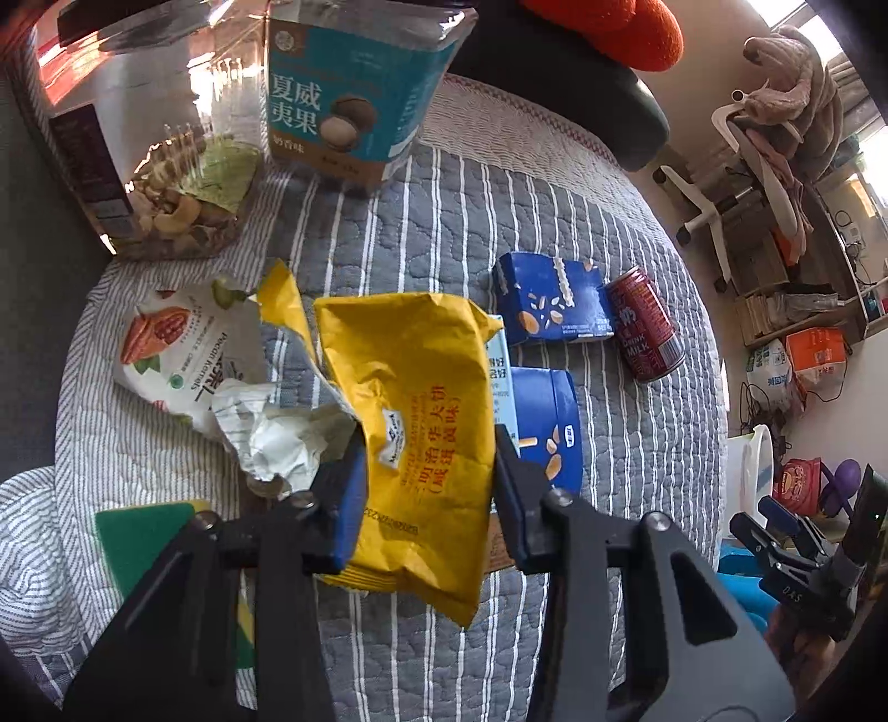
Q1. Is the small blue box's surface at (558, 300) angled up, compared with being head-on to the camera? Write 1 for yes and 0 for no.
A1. 1

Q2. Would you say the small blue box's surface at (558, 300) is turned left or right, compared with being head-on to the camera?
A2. right

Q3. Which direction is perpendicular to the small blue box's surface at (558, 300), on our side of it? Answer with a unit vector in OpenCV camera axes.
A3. (0.40, -0.20, -0.89)

